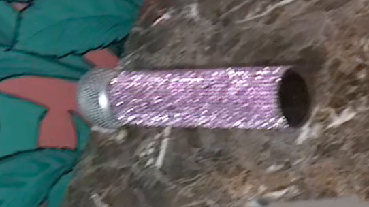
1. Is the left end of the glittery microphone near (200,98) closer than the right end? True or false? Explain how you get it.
Ends: left (78,102); right (308,95)
Axis, right to left (right, down, forward): x=-0.64, y=0.04, z=0.77
Result: false
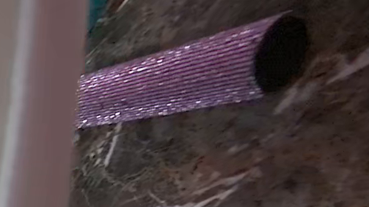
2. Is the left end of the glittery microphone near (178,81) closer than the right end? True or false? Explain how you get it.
Ends: left (77,106); right (308,48)
Axis, right to left (right, down, forward): x=-0.69, y=0.02, z=0.72
Result: false
